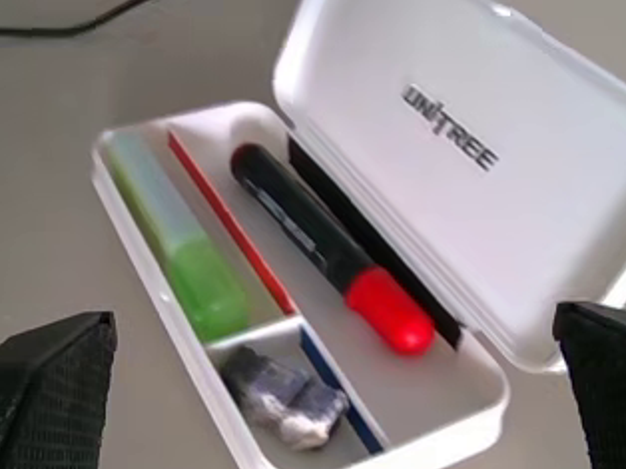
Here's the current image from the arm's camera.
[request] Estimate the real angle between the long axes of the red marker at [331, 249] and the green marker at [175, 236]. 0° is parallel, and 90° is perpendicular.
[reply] 4°
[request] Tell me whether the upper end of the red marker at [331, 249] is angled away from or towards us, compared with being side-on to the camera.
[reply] Away
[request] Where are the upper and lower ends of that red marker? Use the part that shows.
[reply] [236, 150] and [426, 349]
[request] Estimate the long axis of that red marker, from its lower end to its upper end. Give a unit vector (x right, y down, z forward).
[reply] x=-0.54, y=-0.57, z=0.62
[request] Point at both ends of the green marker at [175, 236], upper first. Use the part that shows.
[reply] [115, 135] and [234, 334]
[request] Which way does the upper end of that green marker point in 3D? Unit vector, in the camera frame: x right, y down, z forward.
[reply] x=-0.47, y=-0.60, z=0.65
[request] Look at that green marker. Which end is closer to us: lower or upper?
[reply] Lower
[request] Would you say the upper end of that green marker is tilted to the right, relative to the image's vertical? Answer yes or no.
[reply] No
